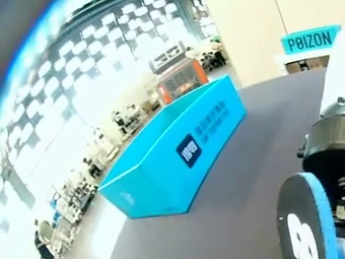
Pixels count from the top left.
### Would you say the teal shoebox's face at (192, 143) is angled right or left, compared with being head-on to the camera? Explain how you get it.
Normal (right, down, forward): x=0.59, y=-0.25, z=-0.77
Result: right

